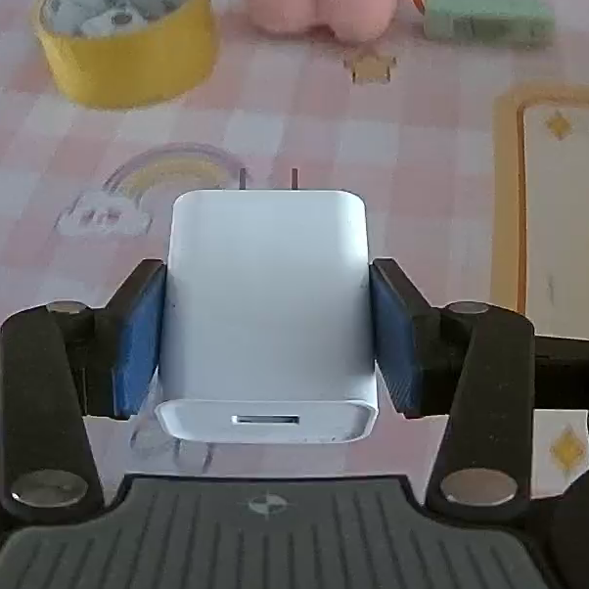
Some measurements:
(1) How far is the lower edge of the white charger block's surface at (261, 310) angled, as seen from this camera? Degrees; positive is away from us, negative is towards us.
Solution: -24
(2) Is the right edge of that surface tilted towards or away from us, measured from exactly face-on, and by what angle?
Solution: 0 degrees
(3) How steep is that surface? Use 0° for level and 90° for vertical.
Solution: 10 degrees
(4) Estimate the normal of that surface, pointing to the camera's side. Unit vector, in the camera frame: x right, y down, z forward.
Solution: (0.03, -0.42, -0.91)
